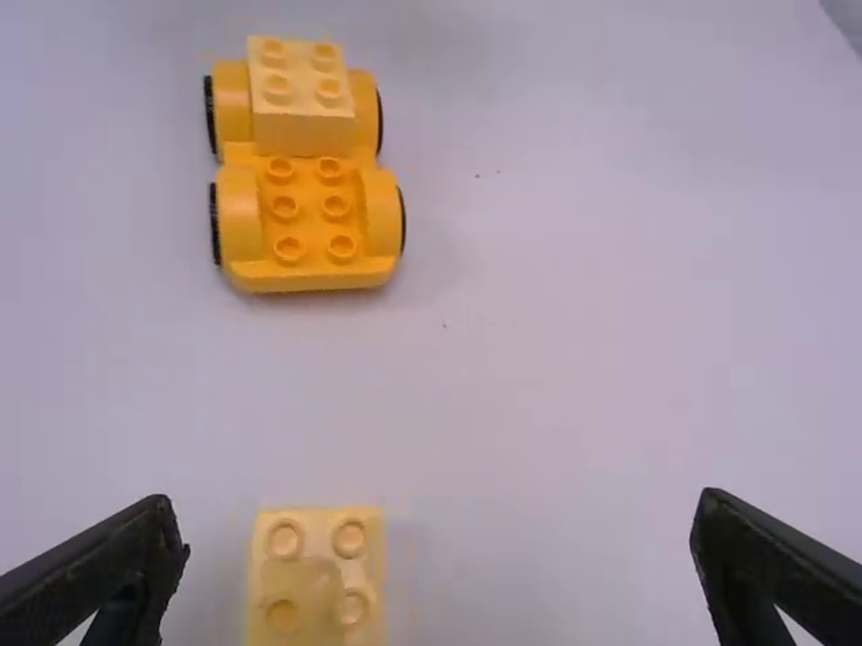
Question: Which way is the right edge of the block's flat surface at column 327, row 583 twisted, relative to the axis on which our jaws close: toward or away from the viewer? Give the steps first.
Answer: Normal (right, down, forward): x=0.31, y=-0.45, z=-0.84
Line between the fingertips: x=1.00, y=-0.01, z=-0.01
Result: away from the viewer

